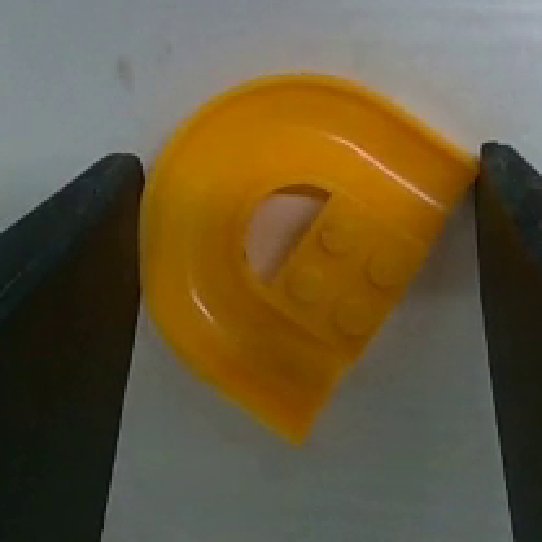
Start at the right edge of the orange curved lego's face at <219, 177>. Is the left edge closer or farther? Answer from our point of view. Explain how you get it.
Normal (right, down, forward): (-0.13, 0.17, -0.98)
Result: farther
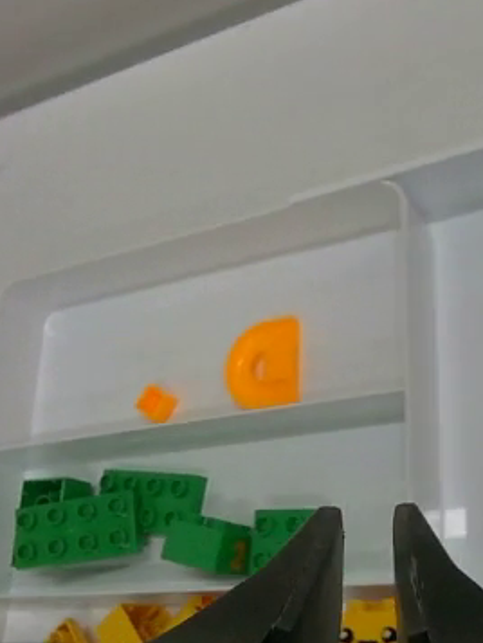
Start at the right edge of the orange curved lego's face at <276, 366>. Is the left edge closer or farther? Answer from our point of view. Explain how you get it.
Normal (right, down, forward): (-0.49, -0.36, -0.80)
Result: farther
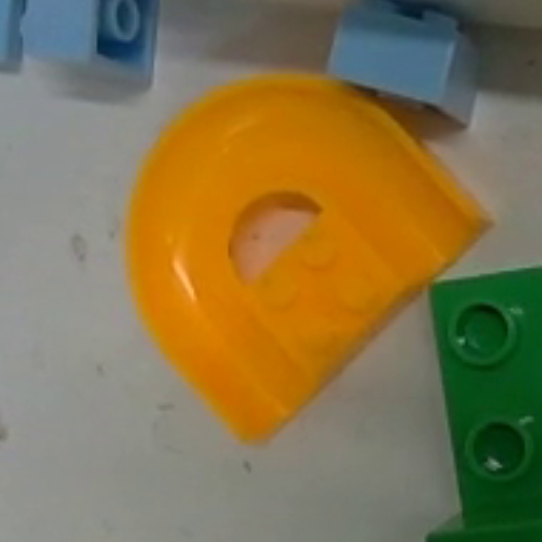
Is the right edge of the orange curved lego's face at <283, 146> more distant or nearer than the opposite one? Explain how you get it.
Normal (right, down, forward): (-0.42, -0.01, -0.91)
Result: nearer
